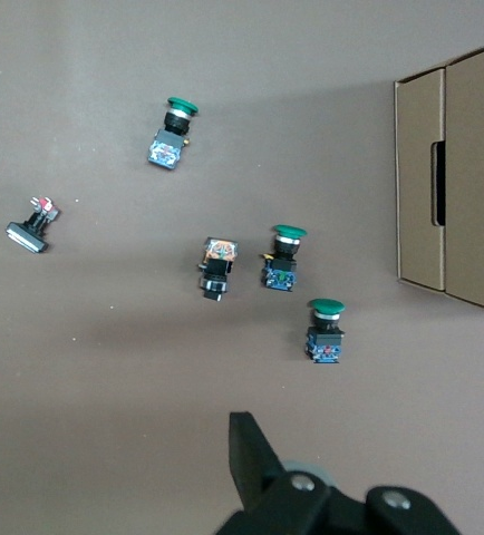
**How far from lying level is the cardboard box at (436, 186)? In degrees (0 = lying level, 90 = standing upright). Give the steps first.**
Ends: upper (437, 60); lower (436, 304)
Axis, lower to upper (right, down, forward): (-0.07, -0.98, -0.20)
Up: (0.22, 0.17, -0.96)
Result: 0 deg

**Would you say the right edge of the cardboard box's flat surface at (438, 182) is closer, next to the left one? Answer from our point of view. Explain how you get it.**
Normal (right, down, forward): (-0.97, 0.11, -0.21)
Result: Yes

